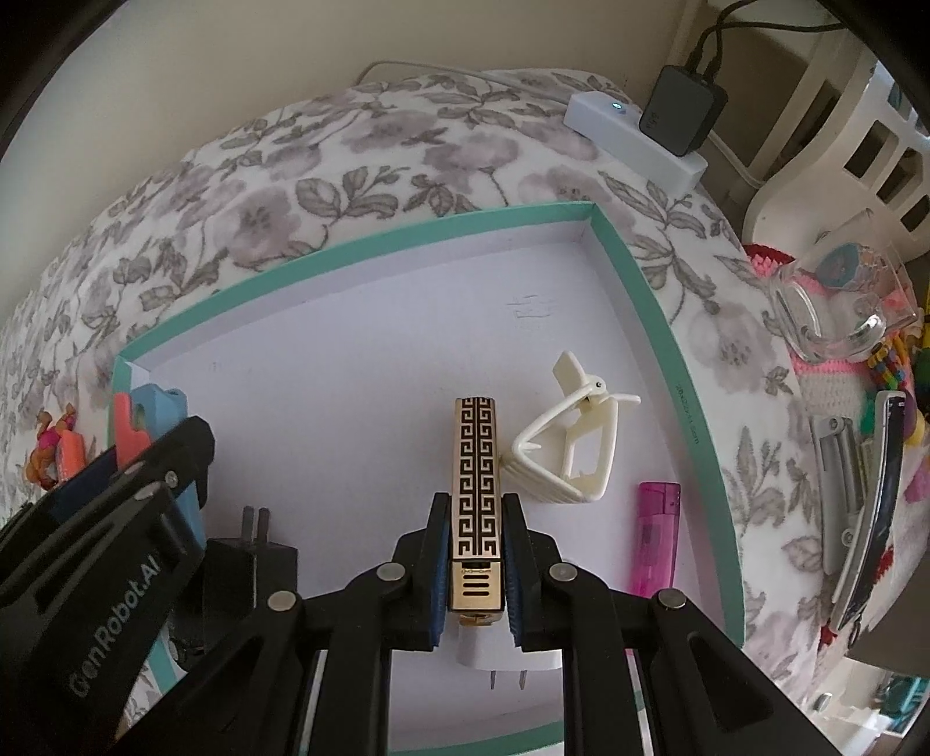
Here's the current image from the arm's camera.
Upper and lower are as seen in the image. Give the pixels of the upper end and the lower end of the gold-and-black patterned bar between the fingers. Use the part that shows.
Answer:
(475,396) and (477,625)
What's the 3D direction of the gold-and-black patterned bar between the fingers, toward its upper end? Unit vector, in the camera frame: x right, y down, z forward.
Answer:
[0.01, -0.78, 0.62]
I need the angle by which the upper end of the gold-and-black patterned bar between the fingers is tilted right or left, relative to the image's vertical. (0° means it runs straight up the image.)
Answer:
0°
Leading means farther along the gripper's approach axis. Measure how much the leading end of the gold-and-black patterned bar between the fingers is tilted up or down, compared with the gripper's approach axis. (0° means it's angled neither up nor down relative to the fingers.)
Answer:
up by 42°
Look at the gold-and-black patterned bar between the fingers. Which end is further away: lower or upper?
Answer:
the upper end
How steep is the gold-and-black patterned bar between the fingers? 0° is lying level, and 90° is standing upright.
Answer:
19°
